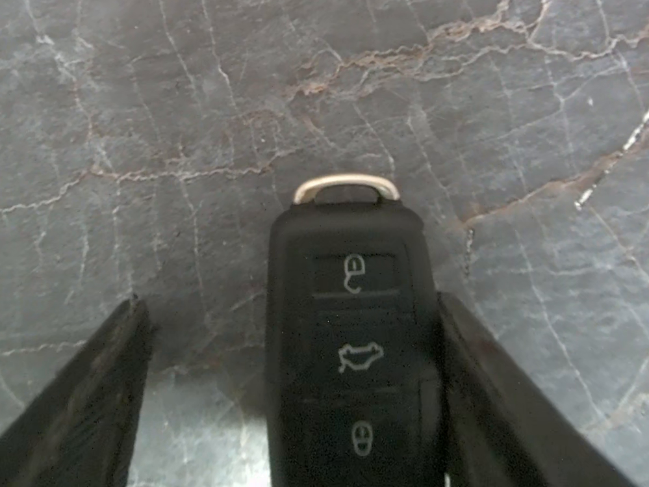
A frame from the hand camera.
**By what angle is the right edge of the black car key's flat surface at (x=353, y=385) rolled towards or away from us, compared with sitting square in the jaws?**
Towards us by 2 deg

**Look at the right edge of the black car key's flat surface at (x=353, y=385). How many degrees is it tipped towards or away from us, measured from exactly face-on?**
Away from us by 6 deg

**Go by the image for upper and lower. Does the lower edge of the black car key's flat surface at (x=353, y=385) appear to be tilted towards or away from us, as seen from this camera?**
Away from us

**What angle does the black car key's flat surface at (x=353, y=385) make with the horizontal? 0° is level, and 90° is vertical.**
8 deg

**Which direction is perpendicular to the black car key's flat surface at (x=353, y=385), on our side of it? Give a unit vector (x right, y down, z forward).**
[0.04, 0.12, -0.99]

